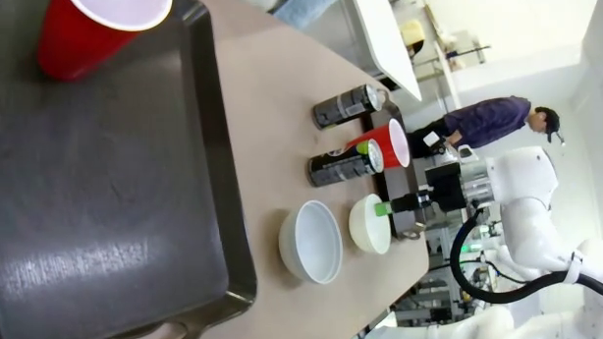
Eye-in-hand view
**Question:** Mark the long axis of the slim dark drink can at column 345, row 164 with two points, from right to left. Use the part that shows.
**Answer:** column 382, row 154 and column 308, row 175

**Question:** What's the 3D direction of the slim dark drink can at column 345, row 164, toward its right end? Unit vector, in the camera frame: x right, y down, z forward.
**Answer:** [0.80, -0.25, -0.54]

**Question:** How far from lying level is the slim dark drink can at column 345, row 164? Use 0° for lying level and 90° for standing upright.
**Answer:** 88 degrees.

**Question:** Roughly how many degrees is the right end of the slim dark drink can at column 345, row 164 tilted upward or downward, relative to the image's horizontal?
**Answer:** Up by 16 degrees.

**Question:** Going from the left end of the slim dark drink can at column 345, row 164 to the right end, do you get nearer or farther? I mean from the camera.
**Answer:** Nearer.

